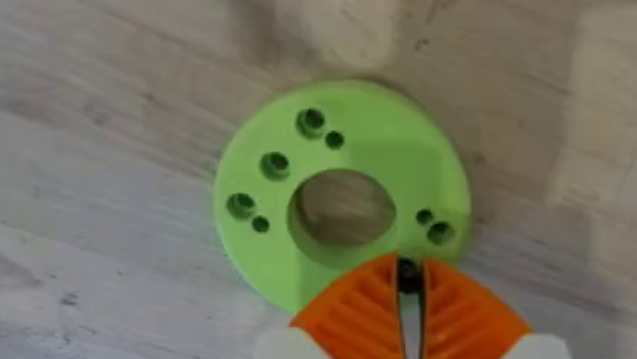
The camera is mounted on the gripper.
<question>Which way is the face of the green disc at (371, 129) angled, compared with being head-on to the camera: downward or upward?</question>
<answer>Downward</answer>
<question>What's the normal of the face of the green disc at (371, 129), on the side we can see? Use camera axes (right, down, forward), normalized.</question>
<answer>x=-0.10, y=0.34, z=-0.93</answer>
